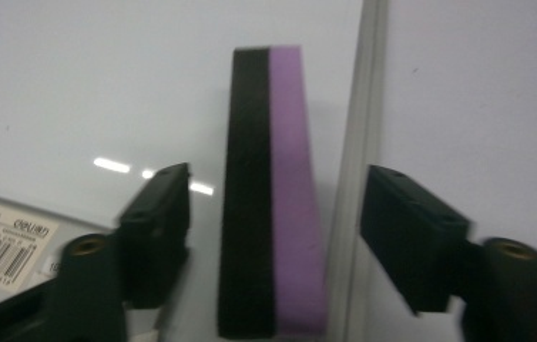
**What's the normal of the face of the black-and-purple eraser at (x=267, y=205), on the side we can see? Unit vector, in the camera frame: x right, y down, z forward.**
x=0.04, y=-0.49, z=-0.87

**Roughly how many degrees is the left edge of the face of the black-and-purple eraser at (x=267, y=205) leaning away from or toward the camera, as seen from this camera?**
Toward by 3 degrees

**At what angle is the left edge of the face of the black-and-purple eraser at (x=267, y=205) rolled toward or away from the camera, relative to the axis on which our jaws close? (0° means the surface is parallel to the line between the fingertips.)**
Away by 2 degrees

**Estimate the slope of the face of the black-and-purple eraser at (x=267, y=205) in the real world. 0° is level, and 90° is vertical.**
1 degree

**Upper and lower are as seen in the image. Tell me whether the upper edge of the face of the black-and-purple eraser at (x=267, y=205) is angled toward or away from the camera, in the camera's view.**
Away

